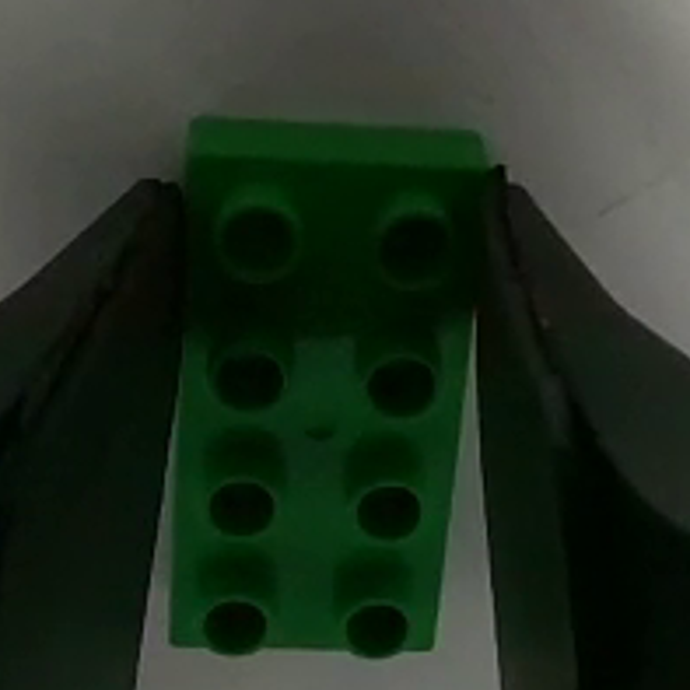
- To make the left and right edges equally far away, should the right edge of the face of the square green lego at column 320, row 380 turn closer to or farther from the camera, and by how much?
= turn it closer to the camera by 2°
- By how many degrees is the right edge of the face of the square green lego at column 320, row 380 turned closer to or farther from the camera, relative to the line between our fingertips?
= farther from the camera by 4°
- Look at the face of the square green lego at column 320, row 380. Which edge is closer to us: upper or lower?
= the upper edge
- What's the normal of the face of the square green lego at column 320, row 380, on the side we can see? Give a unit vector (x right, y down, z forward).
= x=0.04, y=0.52, z=-0.85
